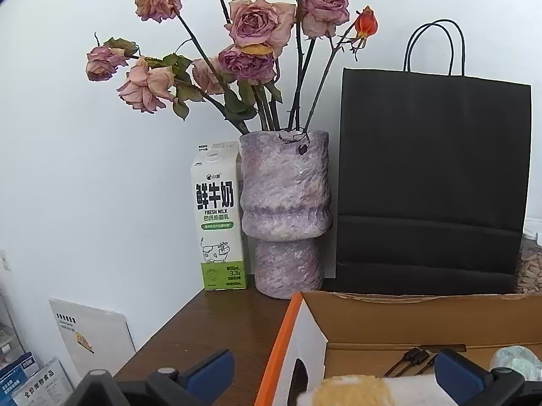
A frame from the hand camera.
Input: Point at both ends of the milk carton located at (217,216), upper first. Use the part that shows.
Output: (212,143) and (226,290)
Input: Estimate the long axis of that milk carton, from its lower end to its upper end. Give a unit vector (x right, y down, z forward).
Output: (-0.06, -0.99, -0.14)
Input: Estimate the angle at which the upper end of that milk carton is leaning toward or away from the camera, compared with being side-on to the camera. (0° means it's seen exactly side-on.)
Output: 10° toward
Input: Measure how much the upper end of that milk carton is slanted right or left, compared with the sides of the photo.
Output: 5° left
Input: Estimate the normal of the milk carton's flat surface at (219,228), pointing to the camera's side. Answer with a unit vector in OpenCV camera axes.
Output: (-0.08, 0.15, -0.99)
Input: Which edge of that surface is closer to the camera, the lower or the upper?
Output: Upper
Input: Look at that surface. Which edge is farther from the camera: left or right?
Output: Left
